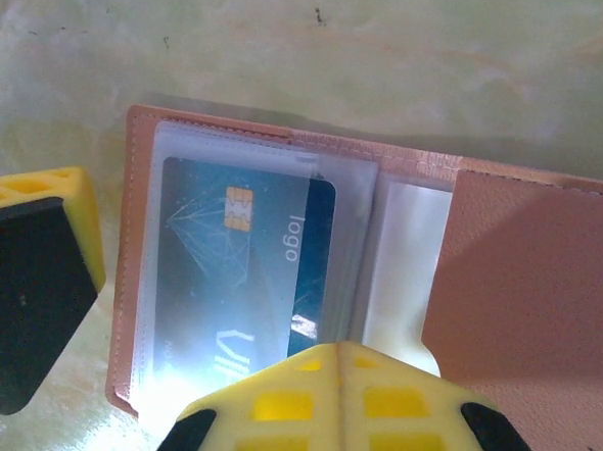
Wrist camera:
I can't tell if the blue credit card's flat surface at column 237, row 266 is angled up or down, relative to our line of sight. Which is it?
down
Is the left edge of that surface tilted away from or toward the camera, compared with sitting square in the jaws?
away
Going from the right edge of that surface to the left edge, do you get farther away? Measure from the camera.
yes
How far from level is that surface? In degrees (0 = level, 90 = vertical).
2°
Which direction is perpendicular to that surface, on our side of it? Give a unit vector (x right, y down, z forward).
(-0.43, 0.15, -0.89)
